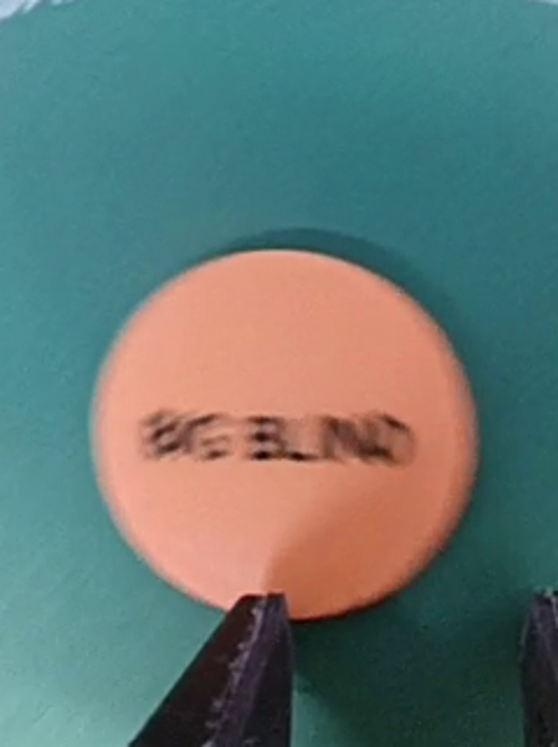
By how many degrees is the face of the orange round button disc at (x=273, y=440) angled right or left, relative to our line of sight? Left by 11°.
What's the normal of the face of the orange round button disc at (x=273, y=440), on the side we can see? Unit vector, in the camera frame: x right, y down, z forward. [-0.18, 0.04, -0.98]
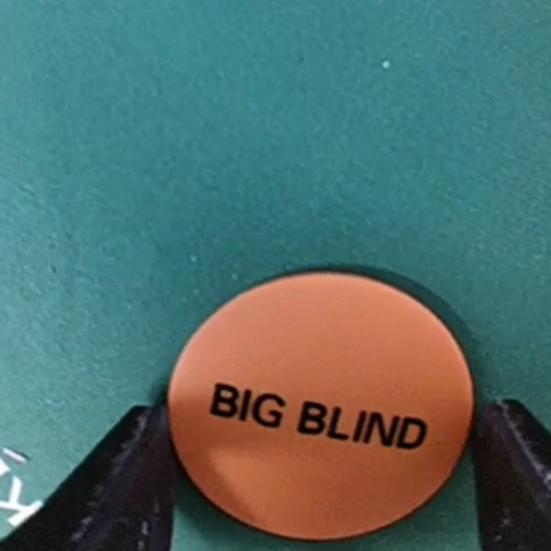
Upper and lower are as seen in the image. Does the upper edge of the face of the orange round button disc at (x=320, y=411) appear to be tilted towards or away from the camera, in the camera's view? Towards.
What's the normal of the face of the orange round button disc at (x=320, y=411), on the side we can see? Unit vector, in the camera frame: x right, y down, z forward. [-0.04, 0.21, -0.98]
